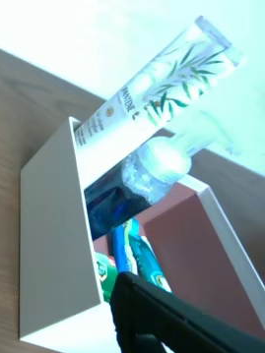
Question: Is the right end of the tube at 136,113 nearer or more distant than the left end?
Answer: Nearer

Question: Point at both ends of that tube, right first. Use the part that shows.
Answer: 225,32 and 69,175

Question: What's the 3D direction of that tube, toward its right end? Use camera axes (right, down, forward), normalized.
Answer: (0.71, -0.62, -0.34)

